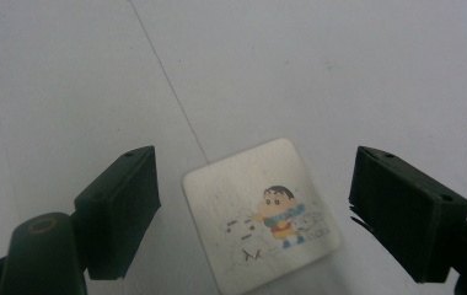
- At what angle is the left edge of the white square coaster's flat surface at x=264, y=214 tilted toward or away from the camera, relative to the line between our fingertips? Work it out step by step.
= Normal (right, down, forward): x=-0.01, y=-0.28, z=-0.96
Line between the fingertips: x=1.00, y=0.01, z=0.02
Result: 1 degree away from the camera
